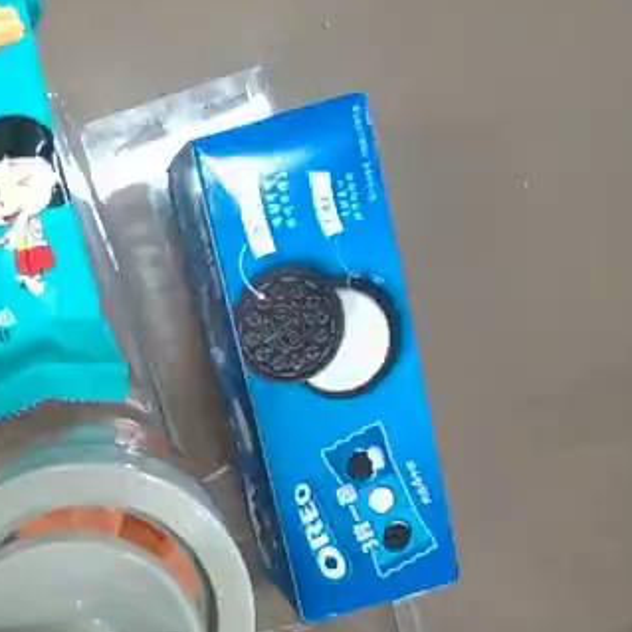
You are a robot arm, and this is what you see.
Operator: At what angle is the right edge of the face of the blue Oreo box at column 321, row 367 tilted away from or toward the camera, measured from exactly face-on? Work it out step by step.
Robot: Normal (right, down, forward): (0.30, 0.03, -0.95)
Result: Away from the camera by 18°.
